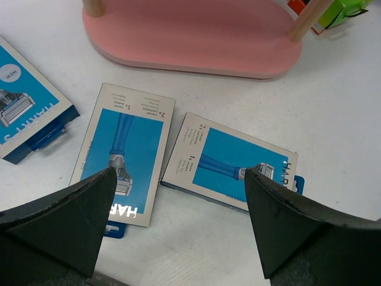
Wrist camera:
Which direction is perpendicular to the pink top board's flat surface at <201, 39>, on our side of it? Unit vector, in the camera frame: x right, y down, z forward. (0.18, -0.29, -0.94)
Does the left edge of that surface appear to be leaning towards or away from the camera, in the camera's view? towards the camera
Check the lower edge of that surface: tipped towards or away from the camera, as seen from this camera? towards the camera
